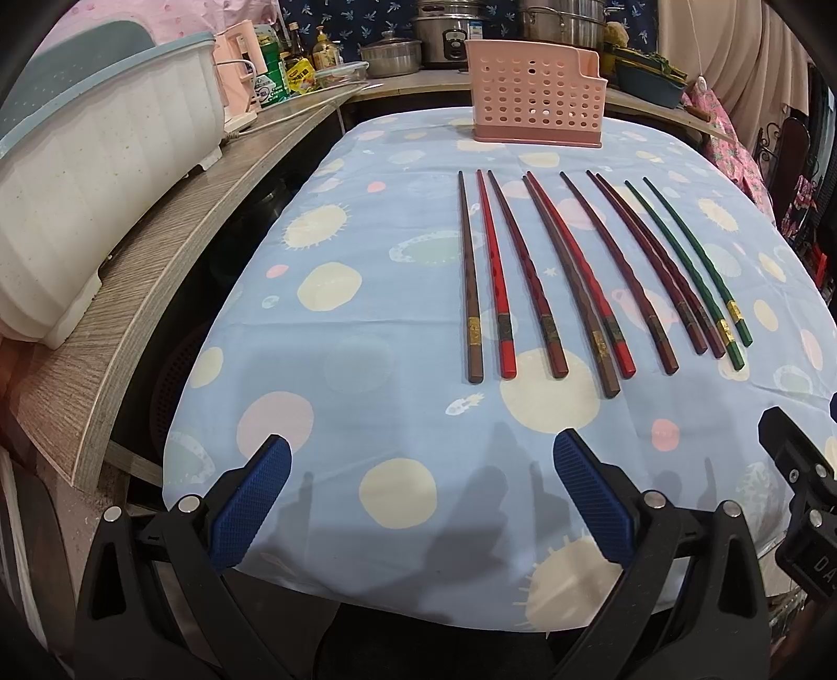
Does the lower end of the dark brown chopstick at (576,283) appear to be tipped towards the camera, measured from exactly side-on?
Yes.
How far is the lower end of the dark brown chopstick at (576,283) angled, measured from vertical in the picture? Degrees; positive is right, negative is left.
22
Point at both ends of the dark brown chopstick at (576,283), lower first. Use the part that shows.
(614,397) and (523,176)
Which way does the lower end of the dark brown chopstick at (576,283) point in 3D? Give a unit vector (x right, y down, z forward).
x=-0.03, y=0.81, z=-0.59
